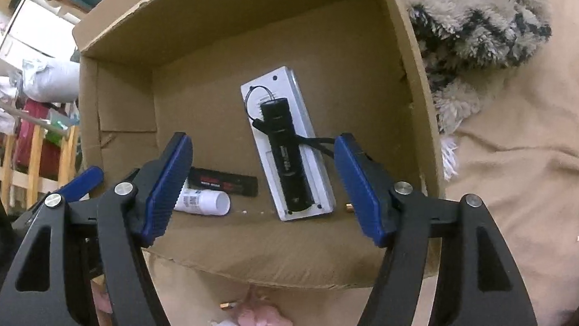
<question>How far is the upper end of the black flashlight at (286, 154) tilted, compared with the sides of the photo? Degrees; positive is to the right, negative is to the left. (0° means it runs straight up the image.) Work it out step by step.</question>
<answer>Ends: upper (270, 97); lower (301, 211)
Result: -15</answer>
